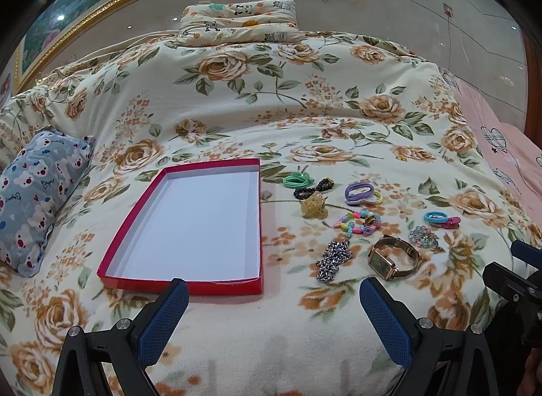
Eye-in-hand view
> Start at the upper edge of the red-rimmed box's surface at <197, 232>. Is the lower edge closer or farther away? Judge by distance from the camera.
Closer.
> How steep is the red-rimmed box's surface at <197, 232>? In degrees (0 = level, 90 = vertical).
3°.
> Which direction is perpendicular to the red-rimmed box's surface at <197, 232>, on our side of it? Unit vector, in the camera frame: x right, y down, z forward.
[-0.04, -0.82, -0.56]
